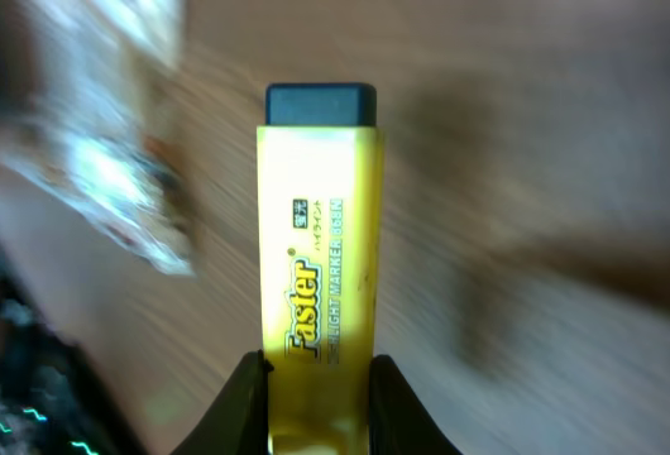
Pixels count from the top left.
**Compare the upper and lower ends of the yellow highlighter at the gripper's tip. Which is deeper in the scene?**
lower

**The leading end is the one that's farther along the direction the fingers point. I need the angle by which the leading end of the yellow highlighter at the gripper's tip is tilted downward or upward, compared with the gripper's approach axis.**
74 degrees up

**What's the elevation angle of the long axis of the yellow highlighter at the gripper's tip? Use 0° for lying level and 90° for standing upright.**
6 degrees

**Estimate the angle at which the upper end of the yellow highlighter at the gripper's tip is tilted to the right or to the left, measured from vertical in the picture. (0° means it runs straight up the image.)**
0 degrees

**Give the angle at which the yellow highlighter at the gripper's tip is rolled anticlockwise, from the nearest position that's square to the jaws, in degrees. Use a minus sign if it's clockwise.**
0

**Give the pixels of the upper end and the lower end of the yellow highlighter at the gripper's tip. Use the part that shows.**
x=317, y=83 and x=319, y=454

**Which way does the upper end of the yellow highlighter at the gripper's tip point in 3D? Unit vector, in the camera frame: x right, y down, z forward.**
x=0.00, y=-0.99, z=-0.16

